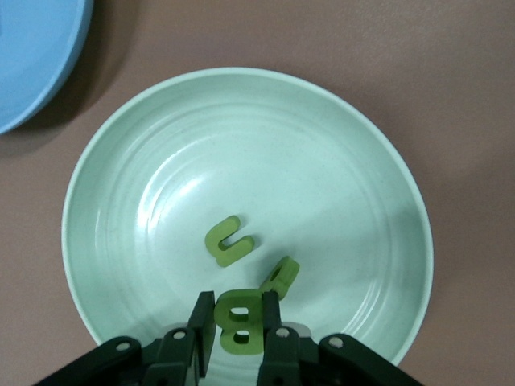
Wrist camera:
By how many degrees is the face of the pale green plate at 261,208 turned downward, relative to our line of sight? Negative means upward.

13

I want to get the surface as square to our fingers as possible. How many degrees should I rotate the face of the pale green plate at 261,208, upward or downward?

turn it 4 deg upward

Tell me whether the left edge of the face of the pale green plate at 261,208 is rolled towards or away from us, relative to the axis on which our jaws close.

away from us

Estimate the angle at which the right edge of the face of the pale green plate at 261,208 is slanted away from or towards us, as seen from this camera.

9 deg towards us

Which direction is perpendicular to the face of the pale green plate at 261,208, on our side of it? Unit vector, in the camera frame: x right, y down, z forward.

x=-0.17, y=0.18, z=-0.97

